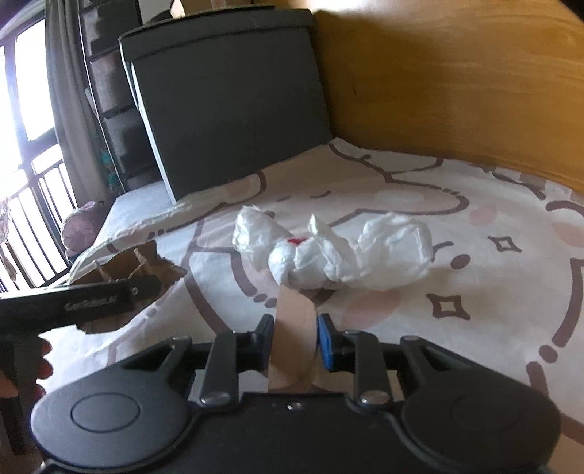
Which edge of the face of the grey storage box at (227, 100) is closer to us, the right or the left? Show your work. Normal (right, down, forward): [0.48, 0.32, -0.82]
Result: Left
